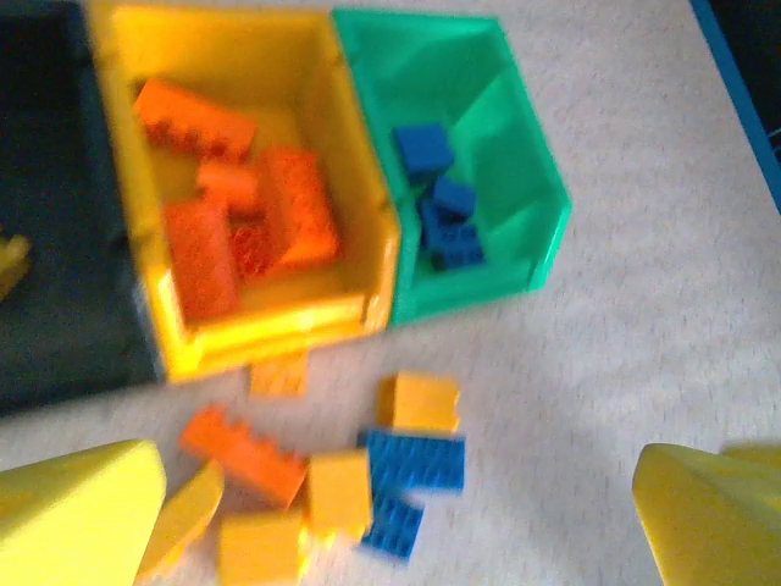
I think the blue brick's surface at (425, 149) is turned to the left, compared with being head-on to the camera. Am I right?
Nope

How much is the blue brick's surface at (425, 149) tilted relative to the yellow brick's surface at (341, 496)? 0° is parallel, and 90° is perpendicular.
0 degrees

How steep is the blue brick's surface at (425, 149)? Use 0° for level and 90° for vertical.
1 degree

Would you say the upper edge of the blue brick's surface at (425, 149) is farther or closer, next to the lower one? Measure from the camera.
Farther

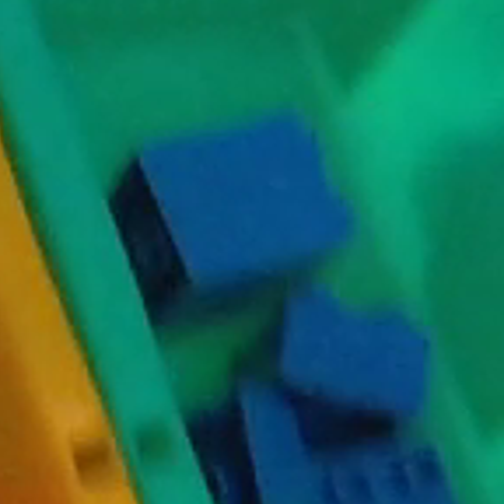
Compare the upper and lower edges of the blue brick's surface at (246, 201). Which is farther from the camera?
The upper edge

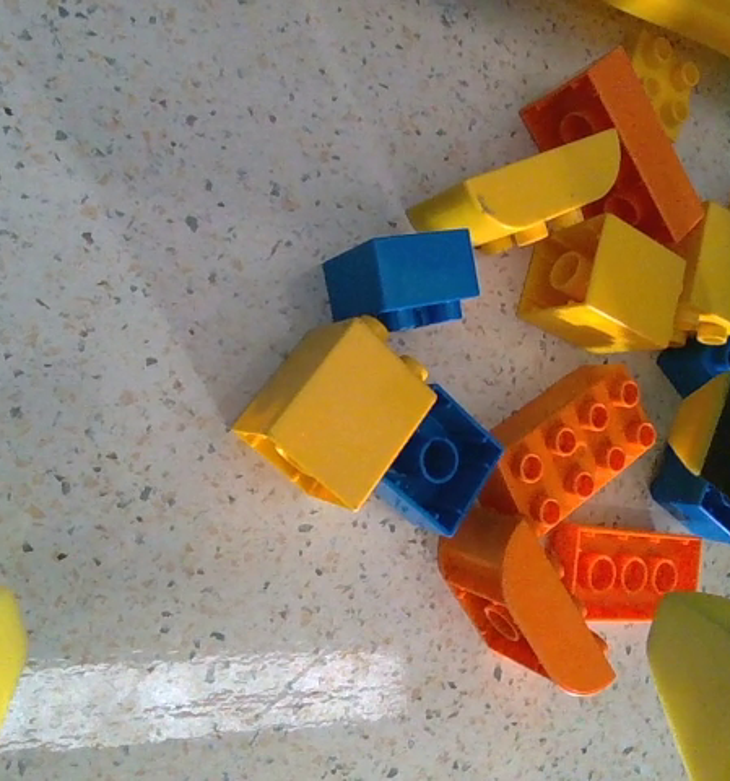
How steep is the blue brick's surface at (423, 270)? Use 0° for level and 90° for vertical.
1 degree

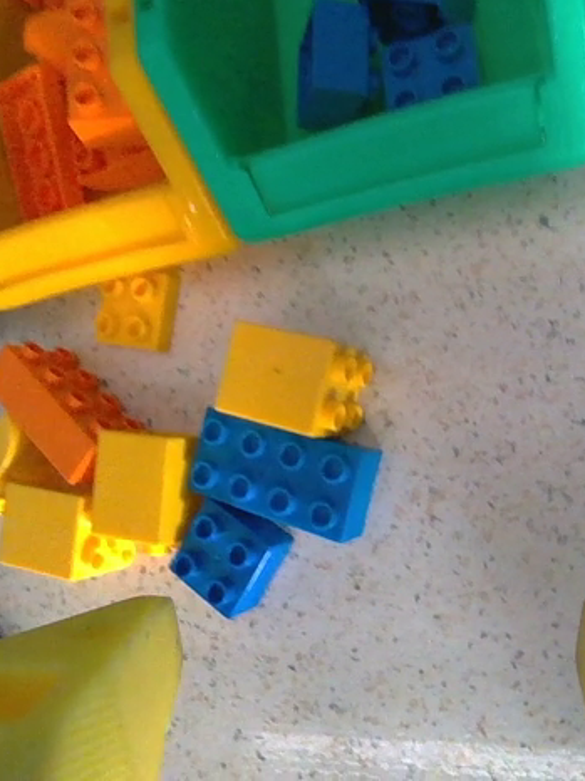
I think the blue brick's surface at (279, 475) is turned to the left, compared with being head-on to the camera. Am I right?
Yep

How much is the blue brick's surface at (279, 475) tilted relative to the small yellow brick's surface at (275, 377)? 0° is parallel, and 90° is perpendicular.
2 degrees

